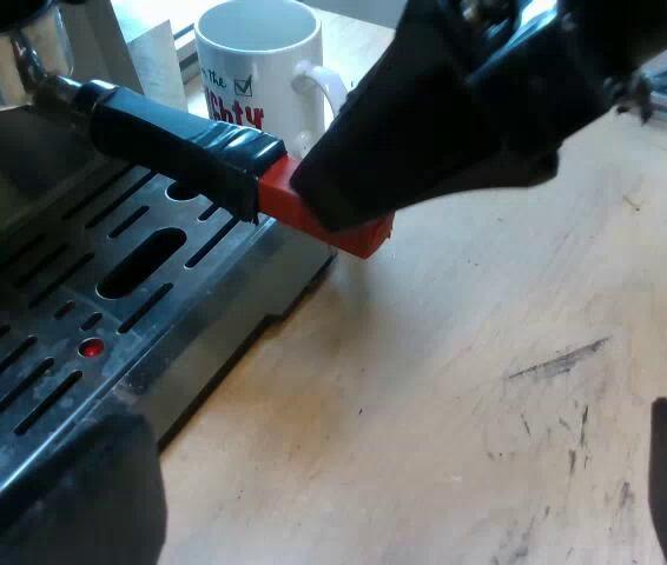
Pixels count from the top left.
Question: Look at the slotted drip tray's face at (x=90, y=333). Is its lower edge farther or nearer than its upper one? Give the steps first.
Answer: Normal (right, down, forward): [-0.02, -0.71, -0.71]
Result: Nearer.

